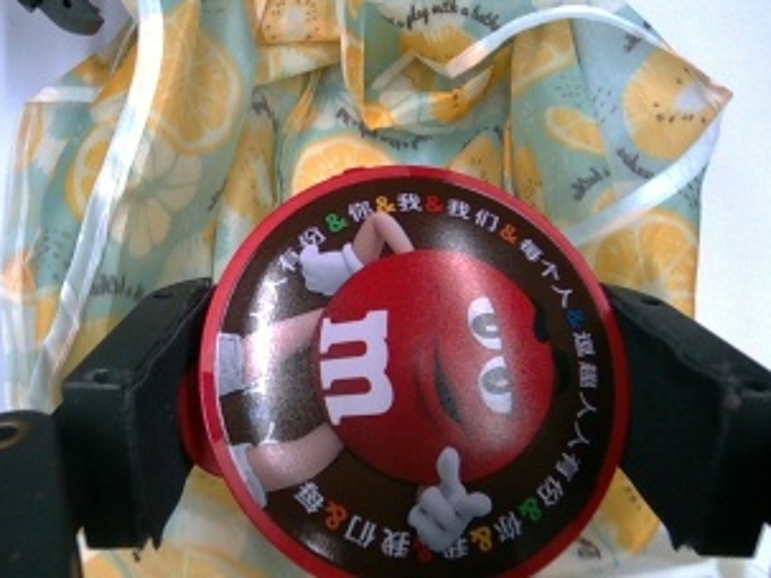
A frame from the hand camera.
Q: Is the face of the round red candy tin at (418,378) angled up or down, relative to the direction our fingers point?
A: Up
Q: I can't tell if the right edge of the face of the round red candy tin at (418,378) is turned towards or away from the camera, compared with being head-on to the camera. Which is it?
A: Away
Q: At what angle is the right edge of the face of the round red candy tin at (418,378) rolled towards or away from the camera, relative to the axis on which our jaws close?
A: Away by 3 degrees
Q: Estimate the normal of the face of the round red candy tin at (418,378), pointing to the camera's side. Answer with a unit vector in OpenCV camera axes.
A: (0.14, -0.15, -0.98)
